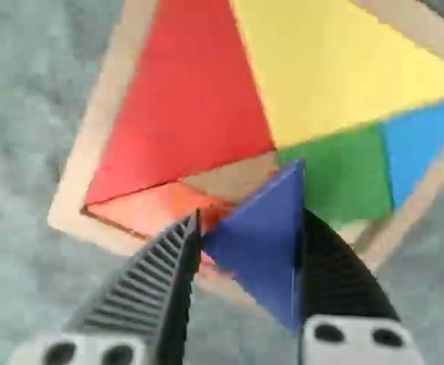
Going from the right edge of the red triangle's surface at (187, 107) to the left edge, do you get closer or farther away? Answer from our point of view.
Farther away
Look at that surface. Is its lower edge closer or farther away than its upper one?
Farther away
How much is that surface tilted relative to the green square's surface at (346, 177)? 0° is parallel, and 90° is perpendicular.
2 degrees
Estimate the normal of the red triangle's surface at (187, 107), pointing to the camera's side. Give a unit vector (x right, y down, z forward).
x=-0.09, y=0.36, z=-0.93
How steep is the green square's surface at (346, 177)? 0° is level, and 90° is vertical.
3 degrees
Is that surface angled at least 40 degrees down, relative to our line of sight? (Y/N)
N
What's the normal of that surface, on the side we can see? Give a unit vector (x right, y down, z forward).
x=-0.06, y=0.38, z=-0.93
